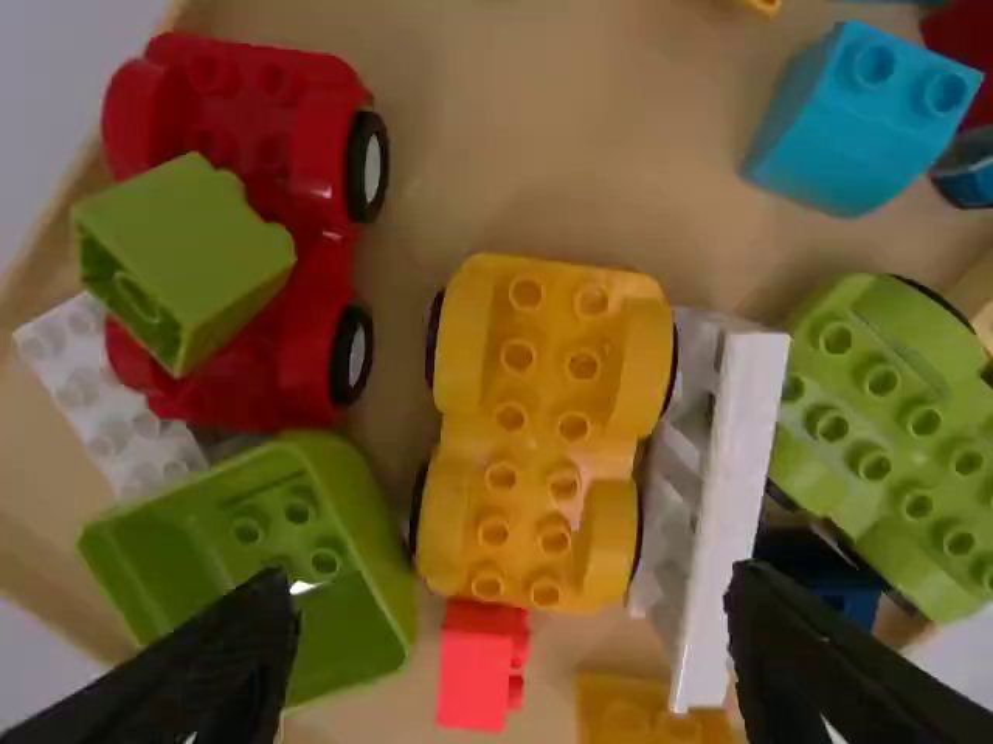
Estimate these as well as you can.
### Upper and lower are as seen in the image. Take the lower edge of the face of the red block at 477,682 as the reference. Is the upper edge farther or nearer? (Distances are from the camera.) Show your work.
Normal (right, down, forward): [-0.06, 0.24, -0.97]
Result: Nearer

